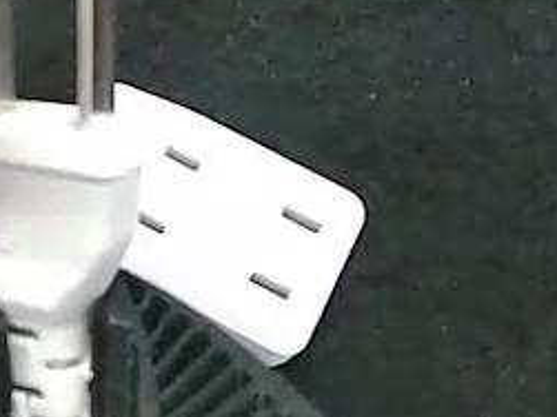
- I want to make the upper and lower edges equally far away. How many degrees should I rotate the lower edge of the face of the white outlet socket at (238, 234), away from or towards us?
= turn it away from us by 13°
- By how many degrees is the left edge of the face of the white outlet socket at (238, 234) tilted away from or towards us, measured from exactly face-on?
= towards by 8°
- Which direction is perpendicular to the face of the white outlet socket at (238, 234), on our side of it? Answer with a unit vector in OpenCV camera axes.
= (0.17, -0.25, -0.95)
